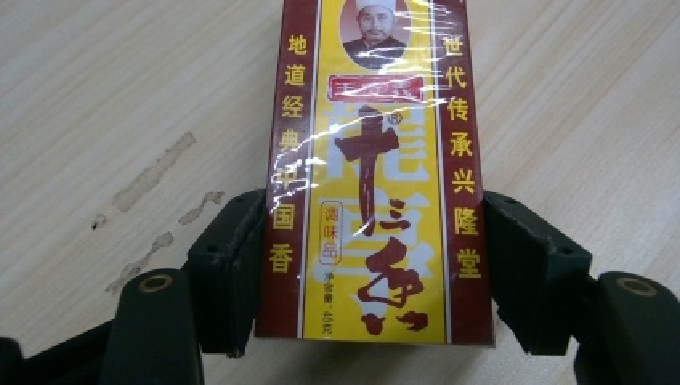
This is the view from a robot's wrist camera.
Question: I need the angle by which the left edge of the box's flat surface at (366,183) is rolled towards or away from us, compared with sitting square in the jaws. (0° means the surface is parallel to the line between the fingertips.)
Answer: 1 degree away from us

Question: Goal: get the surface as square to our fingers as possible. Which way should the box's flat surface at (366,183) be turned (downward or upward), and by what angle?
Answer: Turn it 32 degrees downward

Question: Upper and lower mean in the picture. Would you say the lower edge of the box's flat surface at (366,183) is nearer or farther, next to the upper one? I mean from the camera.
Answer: Nearer

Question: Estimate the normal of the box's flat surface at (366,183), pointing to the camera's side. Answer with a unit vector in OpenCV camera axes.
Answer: [-0.03, -0.25, -0.97]

